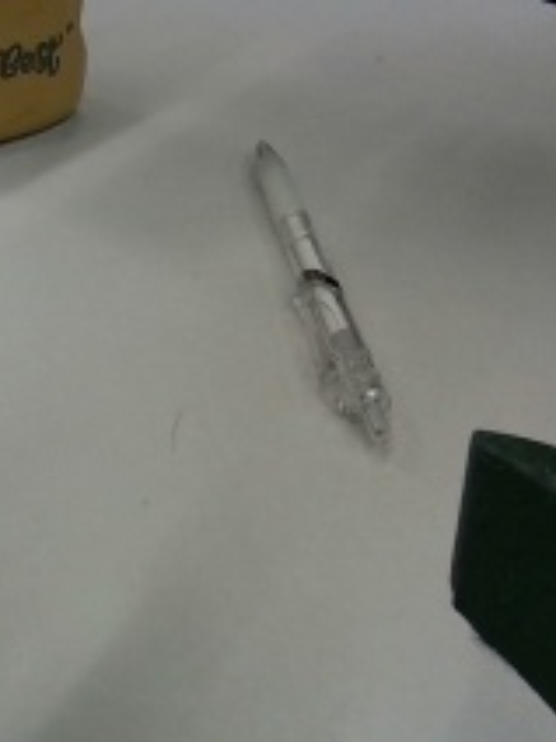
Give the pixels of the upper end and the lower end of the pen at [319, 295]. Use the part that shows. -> [261, 142] and [375, 445]
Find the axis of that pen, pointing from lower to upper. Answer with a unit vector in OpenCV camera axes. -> [-0.21, -0.72, 0.67]
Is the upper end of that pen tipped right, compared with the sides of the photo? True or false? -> False
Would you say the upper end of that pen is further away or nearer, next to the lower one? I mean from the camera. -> Further away
